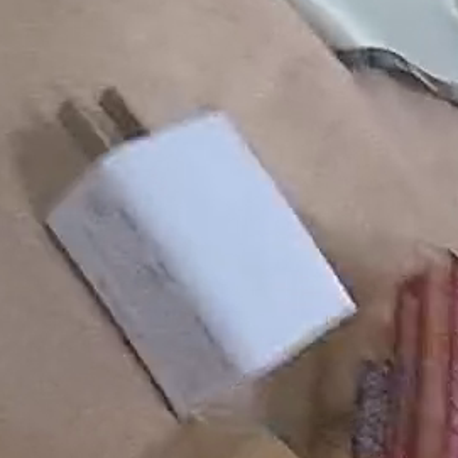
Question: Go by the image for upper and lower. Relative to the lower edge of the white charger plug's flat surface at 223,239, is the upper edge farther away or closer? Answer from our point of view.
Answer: farther away

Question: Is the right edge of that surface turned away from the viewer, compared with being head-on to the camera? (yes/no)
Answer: yes

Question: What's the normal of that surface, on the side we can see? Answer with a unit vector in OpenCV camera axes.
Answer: [0.60, -0.47, -0.65]

